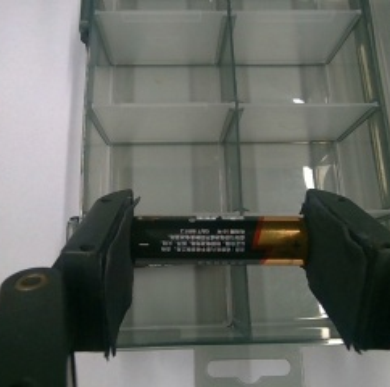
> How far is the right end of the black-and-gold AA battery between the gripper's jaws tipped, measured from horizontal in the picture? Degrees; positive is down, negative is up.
0
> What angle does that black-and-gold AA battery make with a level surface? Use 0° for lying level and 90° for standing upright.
1 degree
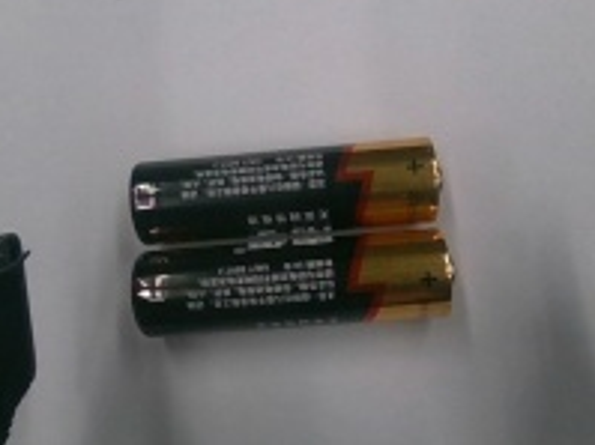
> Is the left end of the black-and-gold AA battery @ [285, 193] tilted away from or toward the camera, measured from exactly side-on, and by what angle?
2 degrees away from the camera
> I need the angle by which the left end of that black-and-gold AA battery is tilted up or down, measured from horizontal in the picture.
4 degrees down
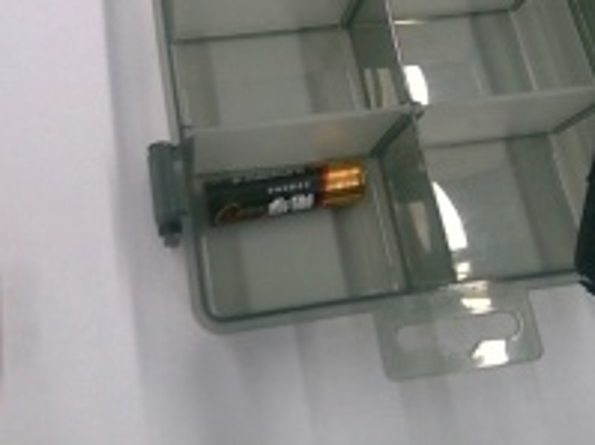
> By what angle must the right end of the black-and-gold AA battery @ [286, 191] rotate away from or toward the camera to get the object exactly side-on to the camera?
turn it 7 degrees toward the camera
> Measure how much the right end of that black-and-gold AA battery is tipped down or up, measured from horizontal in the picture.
8 degrees up
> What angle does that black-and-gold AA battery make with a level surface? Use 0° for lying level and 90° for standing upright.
4 degrees
